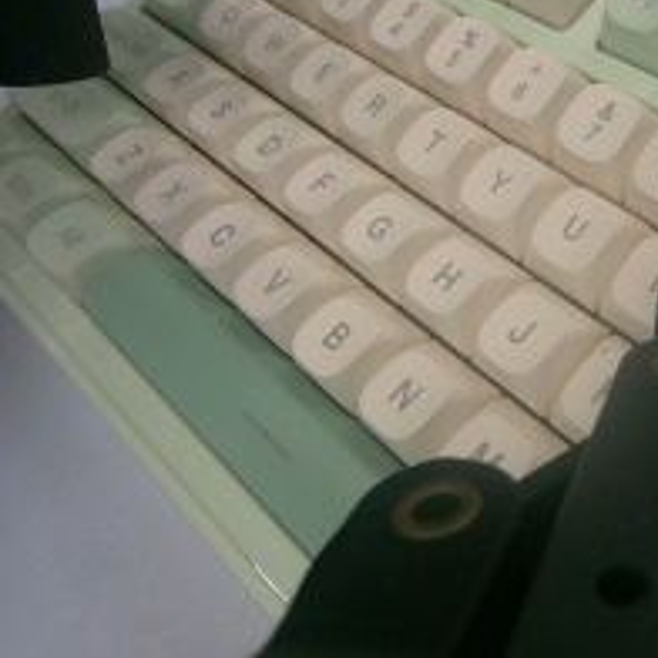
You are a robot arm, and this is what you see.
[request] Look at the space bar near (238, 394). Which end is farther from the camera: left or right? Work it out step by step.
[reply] Ends: right (359, 509); left (102, 265)
Axis, left to right (right, down, forward): [0.54, 0.48, -0.69]
Result: left
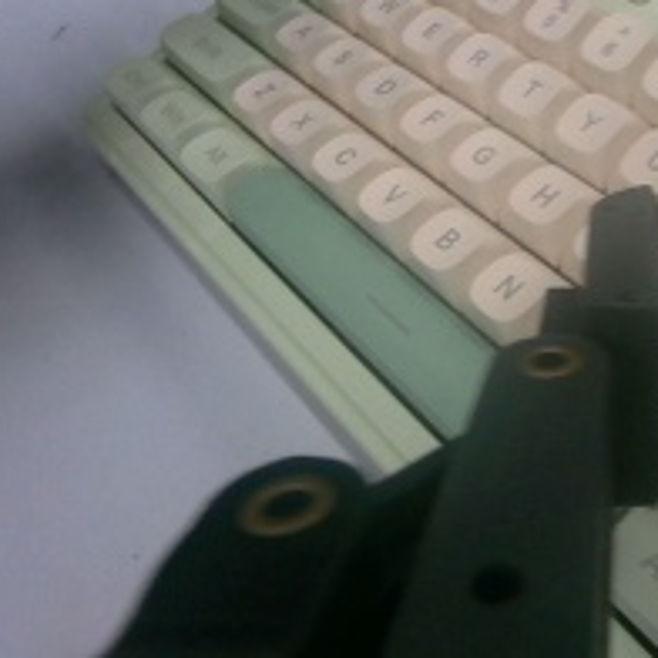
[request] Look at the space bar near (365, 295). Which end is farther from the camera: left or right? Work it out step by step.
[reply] Ends: right (481, 408); left (240, 172)
Axis, left to right (right, down, forward): [0.49, 0.56, -0.67]
Result: left
